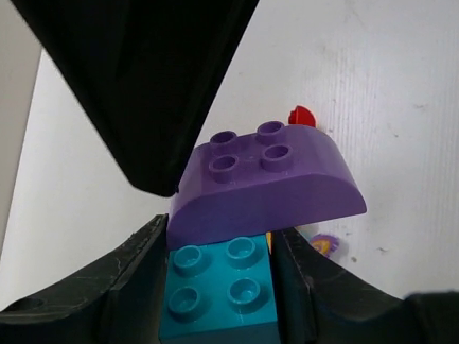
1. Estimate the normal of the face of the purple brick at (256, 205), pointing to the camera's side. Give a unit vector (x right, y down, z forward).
(-0.01, 0.47, -0.88)
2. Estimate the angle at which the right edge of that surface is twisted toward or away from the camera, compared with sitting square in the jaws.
0 degrees.
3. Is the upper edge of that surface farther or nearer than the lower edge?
Nearer.
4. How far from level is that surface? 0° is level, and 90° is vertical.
47 degrees.
